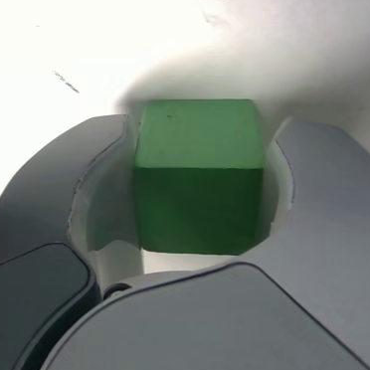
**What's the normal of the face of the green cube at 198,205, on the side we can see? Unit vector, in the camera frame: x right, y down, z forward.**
x=-0.04, y=0.53, z=-0.85

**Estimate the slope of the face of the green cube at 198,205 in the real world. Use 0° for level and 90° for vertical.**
10 degrees.

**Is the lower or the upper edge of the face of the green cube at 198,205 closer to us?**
Upper.

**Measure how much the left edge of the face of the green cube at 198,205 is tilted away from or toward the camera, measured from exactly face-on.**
1 degree away.

